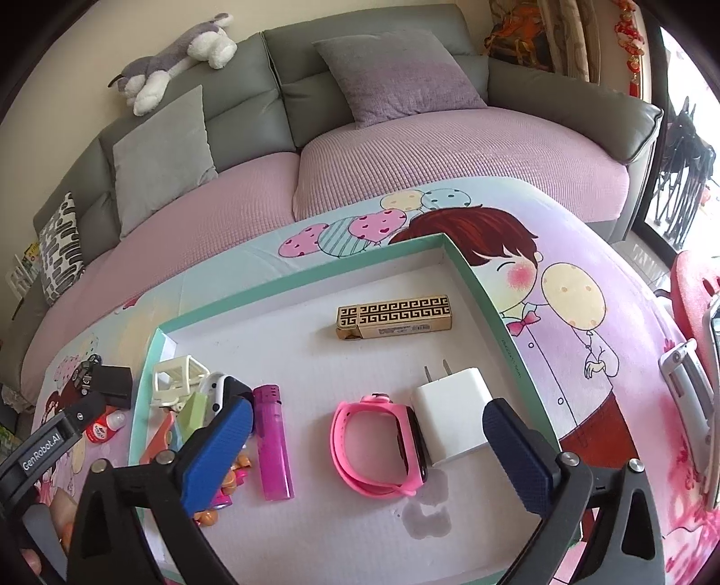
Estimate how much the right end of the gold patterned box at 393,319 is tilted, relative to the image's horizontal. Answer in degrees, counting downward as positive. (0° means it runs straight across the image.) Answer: -9
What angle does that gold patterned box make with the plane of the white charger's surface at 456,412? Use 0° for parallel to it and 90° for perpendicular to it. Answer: 2 deg
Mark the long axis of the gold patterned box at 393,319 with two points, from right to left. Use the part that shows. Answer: 451,310 and 335,328
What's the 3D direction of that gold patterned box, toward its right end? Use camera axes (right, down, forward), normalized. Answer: x=0.97, y=-0.17, z=-0.18
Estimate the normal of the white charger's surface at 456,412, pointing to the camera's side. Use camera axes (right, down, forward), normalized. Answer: x=-0.22, y=-0.66, z=-0.72
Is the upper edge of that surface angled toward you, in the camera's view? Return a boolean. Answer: False
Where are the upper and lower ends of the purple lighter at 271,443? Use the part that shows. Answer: 266,384 and 278,500
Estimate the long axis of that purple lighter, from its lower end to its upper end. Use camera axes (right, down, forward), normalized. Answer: x=-0.21, y=-0.71, z=0.67
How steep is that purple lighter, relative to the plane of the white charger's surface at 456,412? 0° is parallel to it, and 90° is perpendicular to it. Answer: 2 deg
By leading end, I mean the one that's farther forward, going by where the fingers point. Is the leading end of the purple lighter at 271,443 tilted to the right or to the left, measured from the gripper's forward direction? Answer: Left
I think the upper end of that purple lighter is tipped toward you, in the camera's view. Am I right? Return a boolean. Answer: False
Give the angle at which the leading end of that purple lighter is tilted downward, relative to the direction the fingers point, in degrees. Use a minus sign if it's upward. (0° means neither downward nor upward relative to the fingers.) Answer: -37
